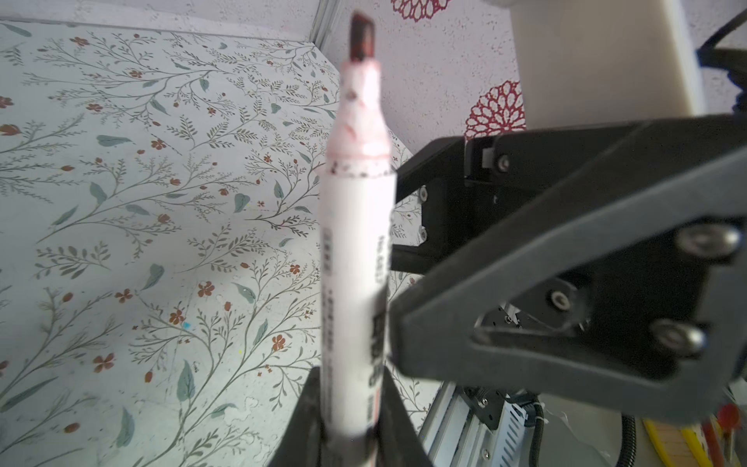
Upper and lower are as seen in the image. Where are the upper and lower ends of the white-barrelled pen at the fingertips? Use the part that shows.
(x=359, y=12) and (x=348, y=466)
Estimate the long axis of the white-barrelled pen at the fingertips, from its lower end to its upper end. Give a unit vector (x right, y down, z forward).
[0.04, -0.98, -0.21]
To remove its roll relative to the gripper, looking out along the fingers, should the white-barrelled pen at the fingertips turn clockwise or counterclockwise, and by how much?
turn it CCW by 1°
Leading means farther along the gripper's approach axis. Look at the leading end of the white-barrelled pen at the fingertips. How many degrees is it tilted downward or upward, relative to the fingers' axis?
up by 75°
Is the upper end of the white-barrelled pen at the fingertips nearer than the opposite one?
yes
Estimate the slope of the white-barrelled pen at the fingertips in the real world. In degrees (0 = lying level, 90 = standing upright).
42°
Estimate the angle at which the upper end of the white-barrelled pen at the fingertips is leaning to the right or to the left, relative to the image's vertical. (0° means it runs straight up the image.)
right by 1°
